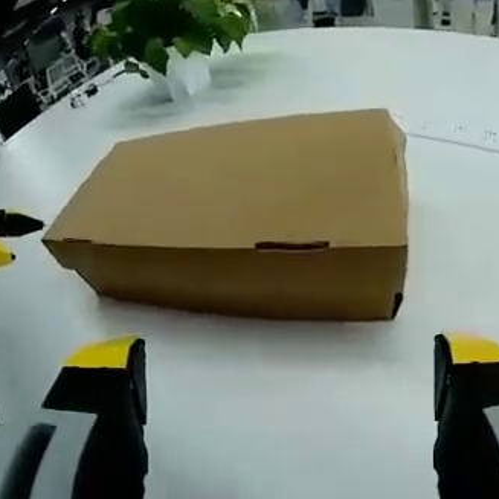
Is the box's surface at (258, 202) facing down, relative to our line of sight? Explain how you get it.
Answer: Normal (right, down, forward): [-0.29, -0.62, -0.73]
Result: No
